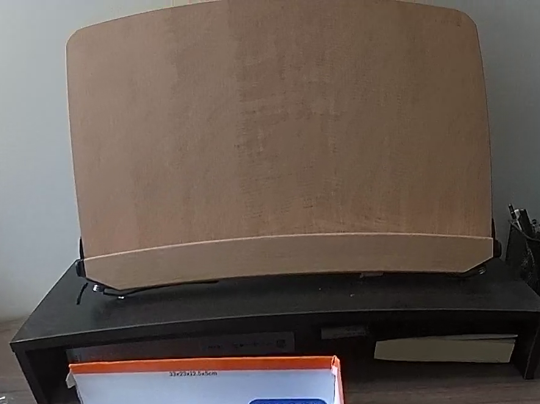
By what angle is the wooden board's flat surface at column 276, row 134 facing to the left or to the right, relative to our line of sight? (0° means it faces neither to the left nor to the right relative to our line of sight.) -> 0 deg
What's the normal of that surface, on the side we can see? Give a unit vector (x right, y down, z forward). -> [-0.01, -0.01, -1.00]
